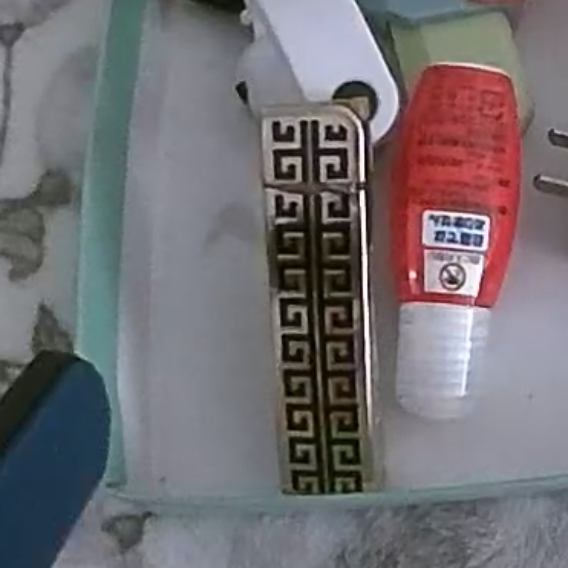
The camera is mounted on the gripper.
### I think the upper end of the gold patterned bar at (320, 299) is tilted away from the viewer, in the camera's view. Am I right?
no

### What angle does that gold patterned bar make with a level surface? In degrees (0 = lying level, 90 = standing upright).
31°

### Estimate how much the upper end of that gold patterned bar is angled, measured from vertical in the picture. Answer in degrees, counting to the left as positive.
3

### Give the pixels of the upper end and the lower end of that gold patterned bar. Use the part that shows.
(312, 104) and (334, 493)

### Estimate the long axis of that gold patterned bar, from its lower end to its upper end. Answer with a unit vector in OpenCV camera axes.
[-0.05, -0.98, -0.20]

